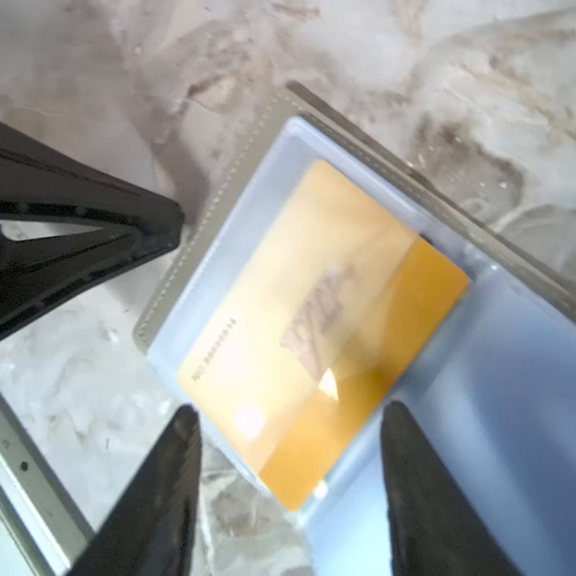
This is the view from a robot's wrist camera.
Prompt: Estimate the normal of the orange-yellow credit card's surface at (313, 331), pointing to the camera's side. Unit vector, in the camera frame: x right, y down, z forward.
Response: (-0.37, 0.13, -0.92)

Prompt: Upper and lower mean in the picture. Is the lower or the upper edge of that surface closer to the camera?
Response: Upper.

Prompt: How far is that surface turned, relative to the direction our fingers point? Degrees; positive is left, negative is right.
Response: 25

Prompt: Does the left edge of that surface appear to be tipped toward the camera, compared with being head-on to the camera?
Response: No.

